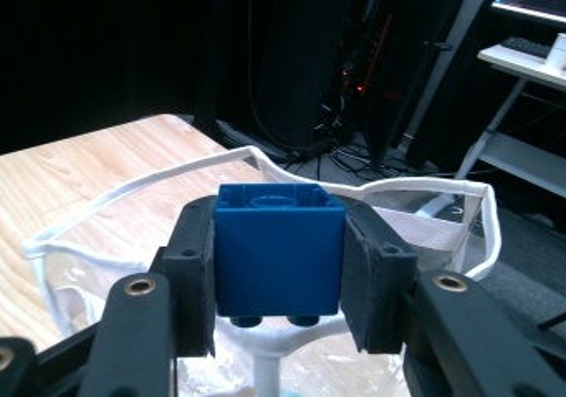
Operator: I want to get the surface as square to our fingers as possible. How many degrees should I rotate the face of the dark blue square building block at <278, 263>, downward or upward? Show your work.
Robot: Normal (right, down, forward): x=0.11, y=0.21, z=-0.97
Fingers: x=-0.11, y=-0.31, z=0.95
Result: turn it 6 deg downward
